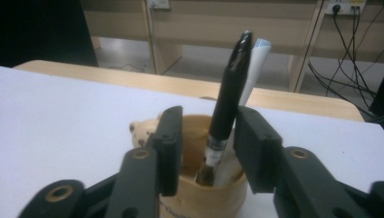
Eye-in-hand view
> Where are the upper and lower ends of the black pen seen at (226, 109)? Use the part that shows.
(248, 31) and (204, 185)
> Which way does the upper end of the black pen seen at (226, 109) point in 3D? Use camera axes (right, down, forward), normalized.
x=0.17, y=-0.88, z=-0.45
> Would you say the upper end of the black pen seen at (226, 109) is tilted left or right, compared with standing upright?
Right
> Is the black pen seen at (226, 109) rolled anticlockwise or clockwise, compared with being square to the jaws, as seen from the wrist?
Clockwise
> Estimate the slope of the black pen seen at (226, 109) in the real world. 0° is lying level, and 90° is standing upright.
77 deg
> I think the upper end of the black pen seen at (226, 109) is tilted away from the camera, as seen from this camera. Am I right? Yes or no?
No
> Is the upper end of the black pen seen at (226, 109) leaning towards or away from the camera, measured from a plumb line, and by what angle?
Away by 9 deg
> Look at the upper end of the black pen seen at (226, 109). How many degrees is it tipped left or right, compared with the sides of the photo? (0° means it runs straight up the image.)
Right by 16 deg
